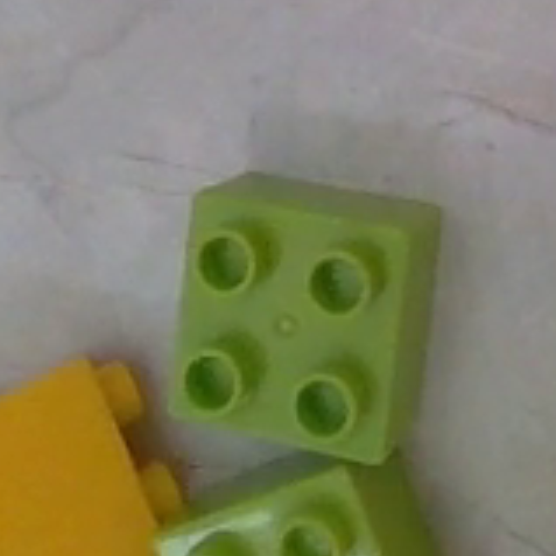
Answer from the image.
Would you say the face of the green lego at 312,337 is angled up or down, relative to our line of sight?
Down.

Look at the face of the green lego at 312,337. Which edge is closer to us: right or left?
Right.

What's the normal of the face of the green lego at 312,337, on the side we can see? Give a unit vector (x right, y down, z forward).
x=-0.33, y=0.18, z=-0.92

